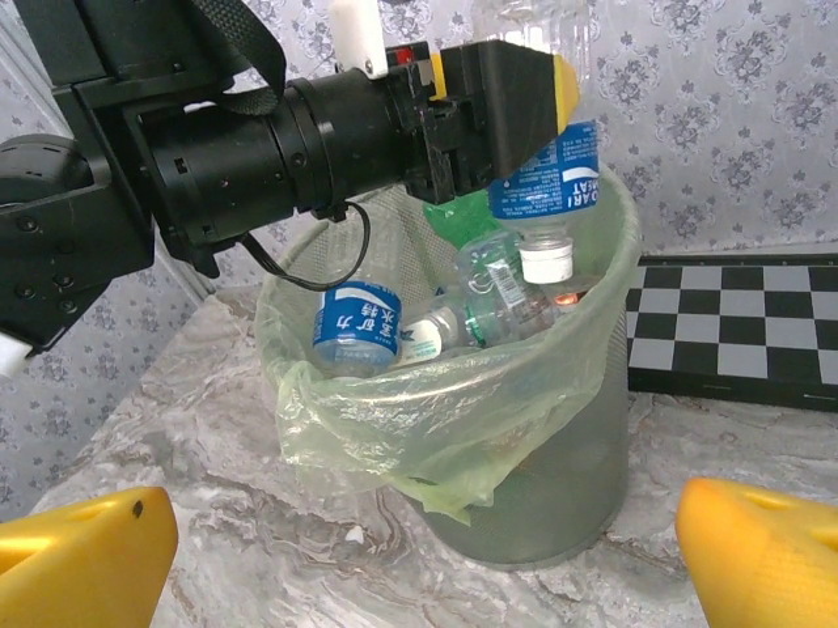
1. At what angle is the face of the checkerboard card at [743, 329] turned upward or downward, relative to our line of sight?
44 degrees up.
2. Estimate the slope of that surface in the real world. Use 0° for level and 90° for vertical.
1 degree.
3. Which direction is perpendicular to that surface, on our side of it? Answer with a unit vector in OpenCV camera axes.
x=-0.32, y=-0.71, z=-0.62
